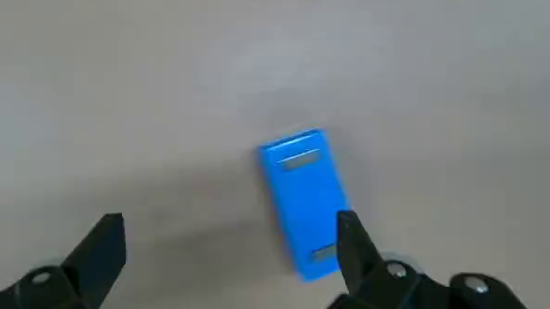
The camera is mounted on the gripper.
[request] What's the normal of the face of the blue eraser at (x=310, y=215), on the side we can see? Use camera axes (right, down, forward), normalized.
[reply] (0.07, 0.08, -0.99)
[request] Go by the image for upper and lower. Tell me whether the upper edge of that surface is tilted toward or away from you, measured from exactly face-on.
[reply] toward me
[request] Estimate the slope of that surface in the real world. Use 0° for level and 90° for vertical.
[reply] 2 deg
